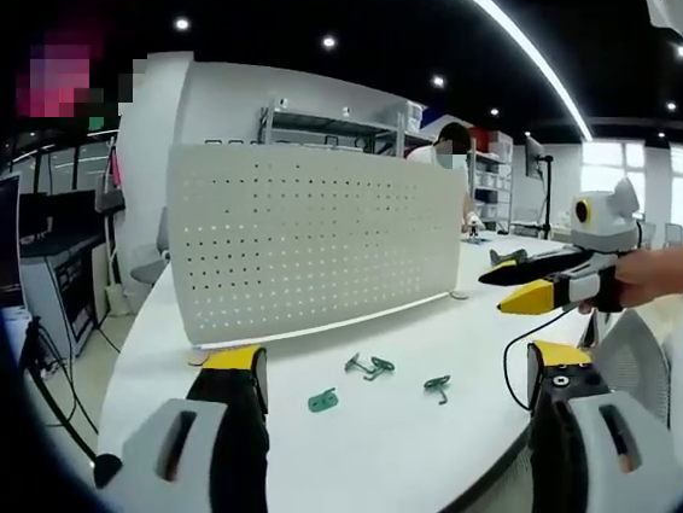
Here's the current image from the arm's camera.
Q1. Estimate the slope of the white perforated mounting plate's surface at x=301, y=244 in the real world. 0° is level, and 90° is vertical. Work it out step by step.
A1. Normal (right, down, forward): [0.43, 0.23, -0.87]
Up: [0.00, -0.97, -0.25]
Result: 90 deg.

